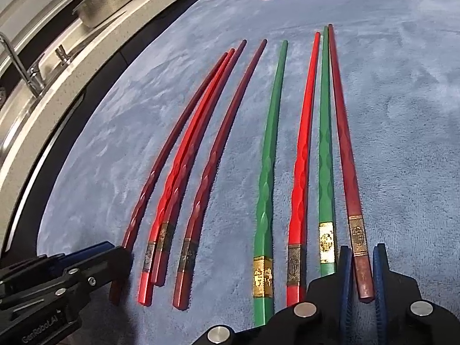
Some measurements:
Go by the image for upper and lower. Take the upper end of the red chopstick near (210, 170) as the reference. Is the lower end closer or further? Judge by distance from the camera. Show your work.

Ends: lower (179, 309); upper (266, 39)
Axis, upper to lower (right, down, forward): x=-0.25, y=0.83, z=-0.50
Result: Closer

